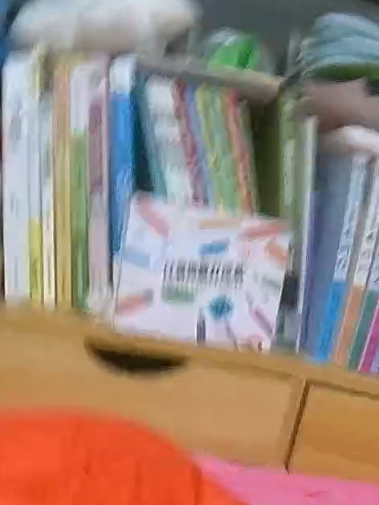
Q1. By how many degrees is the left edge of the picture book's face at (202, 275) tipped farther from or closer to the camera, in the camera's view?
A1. 10 degrees closer.

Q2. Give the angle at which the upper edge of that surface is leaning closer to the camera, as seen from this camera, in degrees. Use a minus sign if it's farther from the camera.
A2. 4

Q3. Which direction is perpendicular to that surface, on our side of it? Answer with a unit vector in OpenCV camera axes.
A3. (0.16, 0.03, -0.99)

